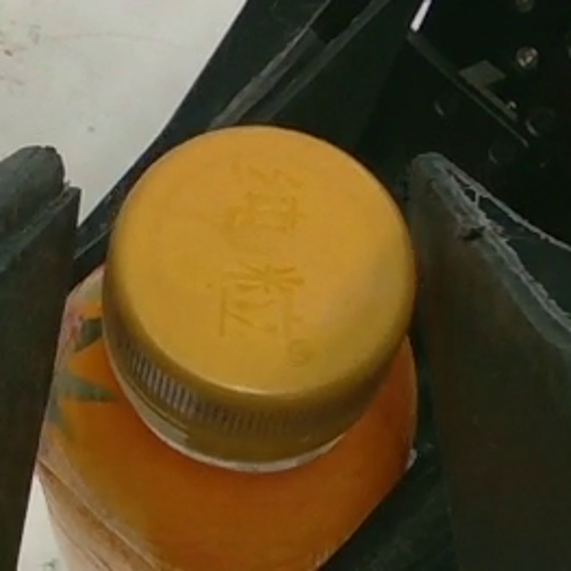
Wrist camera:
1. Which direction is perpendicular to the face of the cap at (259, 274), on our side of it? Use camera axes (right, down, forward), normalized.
x=0.15, y=-0.40, z=-0.91
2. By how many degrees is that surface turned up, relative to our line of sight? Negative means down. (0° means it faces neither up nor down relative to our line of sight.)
24
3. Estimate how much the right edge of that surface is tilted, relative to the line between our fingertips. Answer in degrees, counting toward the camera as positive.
-8
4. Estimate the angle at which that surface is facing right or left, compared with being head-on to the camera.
8° right
